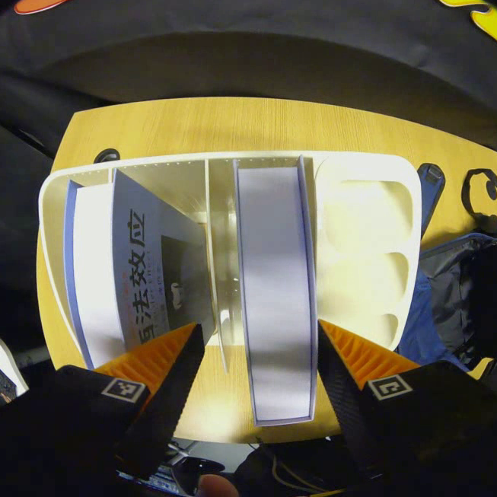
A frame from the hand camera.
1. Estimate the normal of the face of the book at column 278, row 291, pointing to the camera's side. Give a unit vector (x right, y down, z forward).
x=-0.02, y=-0.03, z=-1.00
